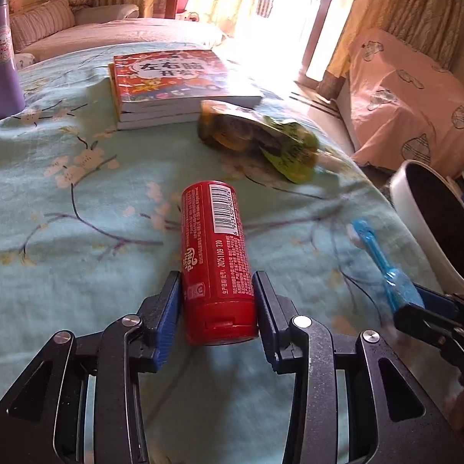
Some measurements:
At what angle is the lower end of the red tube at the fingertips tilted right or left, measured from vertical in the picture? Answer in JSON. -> {"direction": "right", "degrees": 5}
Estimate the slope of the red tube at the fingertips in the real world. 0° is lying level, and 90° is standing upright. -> 3 deg
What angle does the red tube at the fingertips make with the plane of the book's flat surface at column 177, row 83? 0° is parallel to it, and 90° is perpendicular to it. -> 3 deg
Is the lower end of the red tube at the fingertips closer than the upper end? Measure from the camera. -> Yes
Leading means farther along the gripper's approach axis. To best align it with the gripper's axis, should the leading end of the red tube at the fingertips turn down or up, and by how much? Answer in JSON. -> {"turn": "down", "degrees": 37}
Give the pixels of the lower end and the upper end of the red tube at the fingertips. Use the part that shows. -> column 221, row 344 and column 208, row 180
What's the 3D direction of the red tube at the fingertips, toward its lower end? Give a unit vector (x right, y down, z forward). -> [0.11, 0.83, -0.55]
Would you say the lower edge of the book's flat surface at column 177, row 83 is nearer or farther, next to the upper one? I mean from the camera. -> Nearer
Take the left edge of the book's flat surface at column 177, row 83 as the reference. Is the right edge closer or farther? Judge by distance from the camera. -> Farther
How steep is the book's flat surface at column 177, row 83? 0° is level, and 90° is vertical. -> 2 deg
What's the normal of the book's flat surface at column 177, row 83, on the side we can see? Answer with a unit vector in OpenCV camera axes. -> [0.24, -0.52, -0.82]
